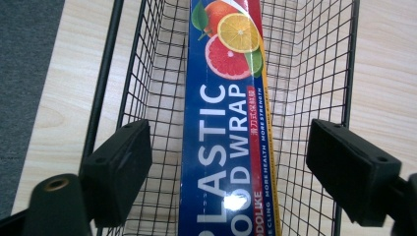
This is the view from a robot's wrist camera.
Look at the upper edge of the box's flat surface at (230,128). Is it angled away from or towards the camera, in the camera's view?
away
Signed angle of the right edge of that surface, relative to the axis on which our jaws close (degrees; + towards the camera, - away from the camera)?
-7
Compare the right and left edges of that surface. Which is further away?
right
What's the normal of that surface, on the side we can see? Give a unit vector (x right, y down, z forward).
[0.12, -0.30, -0.95]
